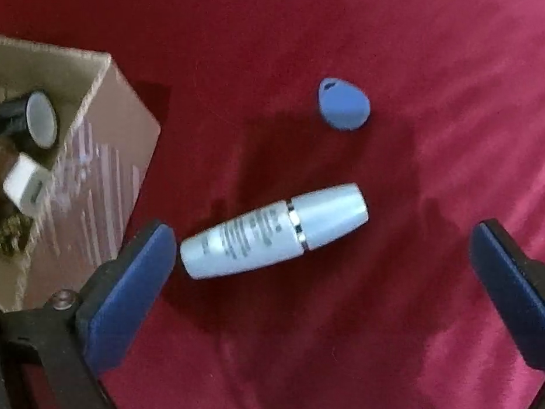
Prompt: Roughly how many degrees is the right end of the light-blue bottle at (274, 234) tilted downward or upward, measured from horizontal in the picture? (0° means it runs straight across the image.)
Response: 20° upward

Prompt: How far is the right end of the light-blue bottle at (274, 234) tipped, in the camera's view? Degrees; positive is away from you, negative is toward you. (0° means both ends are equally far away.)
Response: -4

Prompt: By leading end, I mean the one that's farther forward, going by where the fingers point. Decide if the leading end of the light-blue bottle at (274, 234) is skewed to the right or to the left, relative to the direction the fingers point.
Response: to the right

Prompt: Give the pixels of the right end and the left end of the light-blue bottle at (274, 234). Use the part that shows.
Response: (364, 199) and (182, 265)

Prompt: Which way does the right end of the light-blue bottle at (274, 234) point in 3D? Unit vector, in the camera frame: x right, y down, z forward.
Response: x=0.94, y=-0.35, z=-0.04

